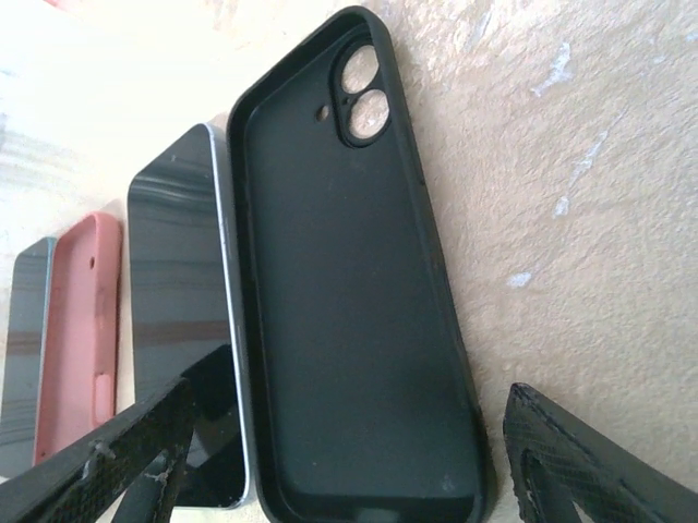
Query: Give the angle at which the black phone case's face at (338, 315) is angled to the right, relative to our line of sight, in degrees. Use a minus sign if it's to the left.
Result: -38
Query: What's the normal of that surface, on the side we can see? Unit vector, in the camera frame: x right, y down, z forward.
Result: x=-0.60, y=-0.14, z=-0.79
